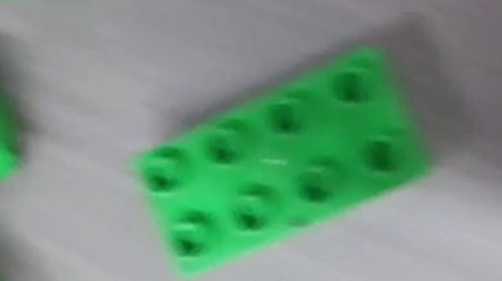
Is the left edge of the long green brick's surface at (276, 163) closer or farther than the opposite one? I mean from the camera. Farther
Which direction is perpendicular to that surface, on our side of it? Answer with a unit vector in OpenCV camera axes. x=-0.28, y=0.06, z=-0.96
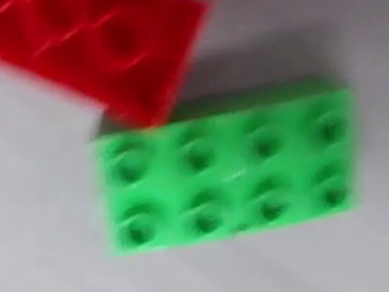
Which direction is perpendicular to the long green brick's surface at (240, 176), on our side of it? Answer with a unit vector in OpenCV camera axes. x=0.06, y=0.26, z=-0.96
